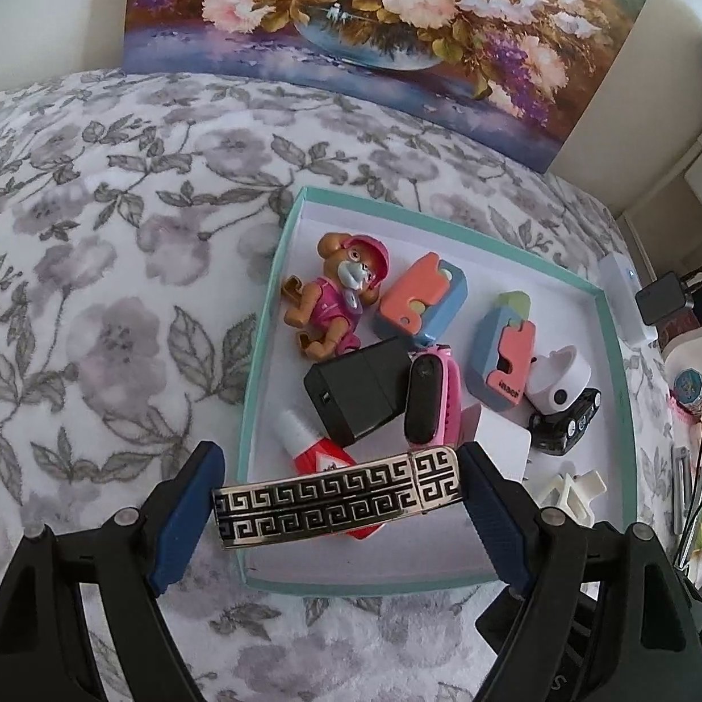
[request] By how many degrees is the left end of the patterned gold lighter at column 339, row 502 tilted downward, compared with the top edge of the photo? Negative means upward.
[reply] 12
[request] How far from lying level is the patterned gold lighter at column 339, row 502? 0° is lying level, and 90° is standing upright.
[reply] 10 degrees
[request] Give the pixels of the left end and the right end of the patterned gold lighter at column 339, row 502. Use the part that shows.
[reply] column 215, row 522 and column 461, row 469
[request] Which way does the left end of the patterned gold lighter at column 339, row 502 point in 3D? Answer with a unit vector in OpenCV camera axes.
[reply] x=-0.97, y=0.18, z=-0.17
